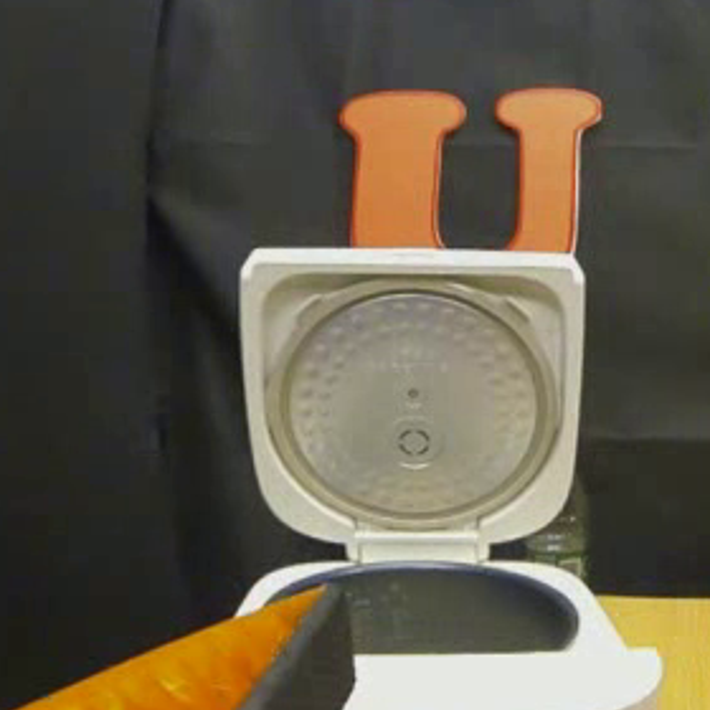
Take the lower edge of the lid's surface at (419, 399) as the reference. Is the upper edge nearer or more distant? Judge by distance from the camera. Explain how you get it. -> Normal (right, down, forward): x=-0.09, y=0.28, z=-0.95
Result: Nearer.
